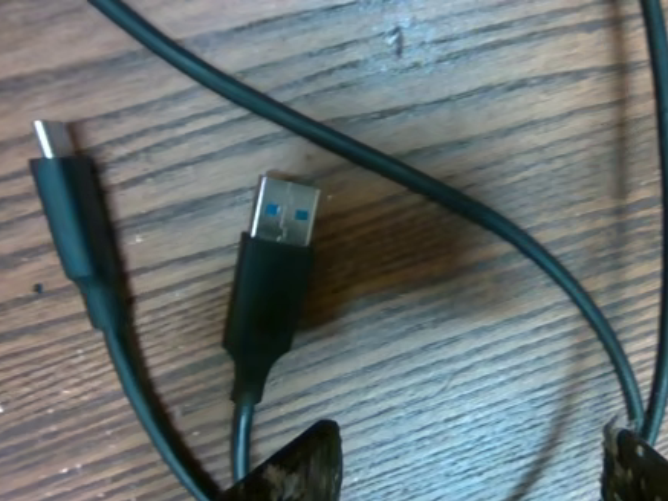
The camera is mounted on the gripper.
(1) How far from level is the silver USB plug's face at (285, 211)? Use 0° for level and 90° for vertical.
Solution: 16 deg
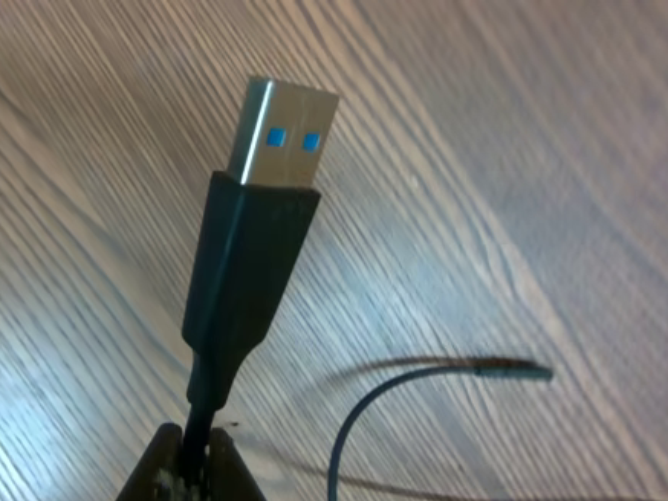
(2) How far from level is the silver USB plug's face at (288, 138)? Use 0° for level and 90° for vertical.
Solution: 37 deg
